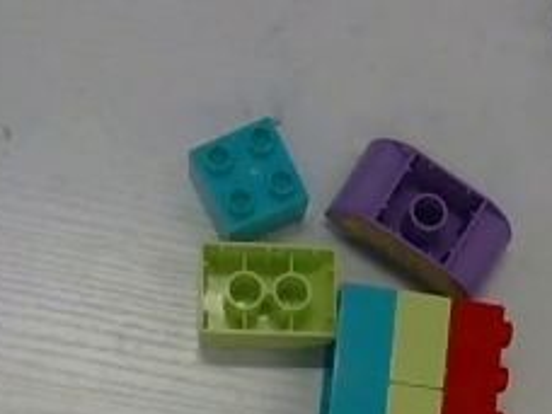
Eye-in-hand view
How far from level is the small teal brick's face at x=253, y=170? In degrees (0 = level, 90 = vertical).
1°.
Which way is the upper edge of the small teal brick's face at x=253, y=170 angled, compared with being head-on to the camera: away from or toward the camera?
Away.
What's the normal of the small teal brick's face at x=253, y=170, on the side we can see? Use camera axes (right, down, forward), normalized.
[0.08, -0.37, -0.93]
